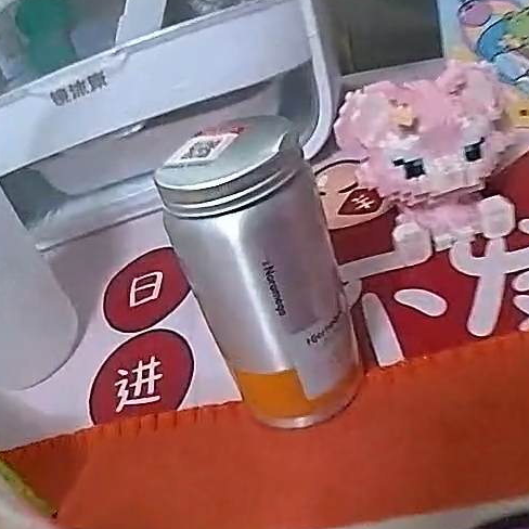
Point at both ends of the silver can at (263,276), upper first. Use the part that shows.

(210,129) and (320,422)

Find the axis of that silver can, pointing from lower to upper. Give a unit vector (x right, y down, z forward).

(-0.31, -0.82, -0.48)

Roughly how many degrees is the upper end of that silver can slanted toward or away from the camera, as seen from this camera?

toward the camera by 32 degrees

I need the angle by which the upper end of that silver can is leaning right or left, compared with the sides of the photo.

left by 21 degrees

